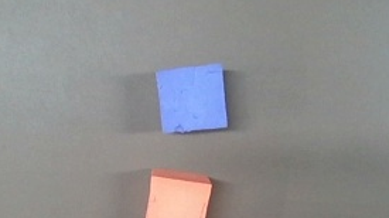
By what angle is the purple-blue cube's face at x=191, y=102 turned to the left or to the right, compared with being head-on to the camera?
4° right.
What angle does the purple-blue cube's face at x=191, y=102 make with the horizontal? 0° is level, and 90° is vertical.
2°.
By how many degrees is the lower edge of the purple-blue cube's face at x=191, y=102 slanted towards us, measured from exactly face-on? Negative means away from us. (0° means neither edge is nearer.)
-1
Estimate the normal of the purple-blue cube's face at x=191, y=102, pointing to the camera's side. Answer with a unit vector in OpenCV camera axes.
x=0.07, y=0.03, z=-1.00
